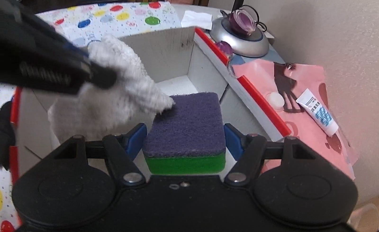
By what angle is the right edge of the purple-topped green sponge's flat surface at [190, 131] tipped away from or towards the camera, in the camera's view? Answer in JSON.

{"direction": "towards", "degrees": 5}

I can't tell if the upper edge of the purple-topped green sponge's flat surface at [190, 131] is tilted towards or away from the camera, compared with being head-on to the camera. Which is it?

Away.

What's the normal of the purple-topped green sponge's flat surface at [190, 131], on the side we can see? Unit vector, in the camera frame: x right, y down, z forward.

[-0.07, -0.74, -0.67]

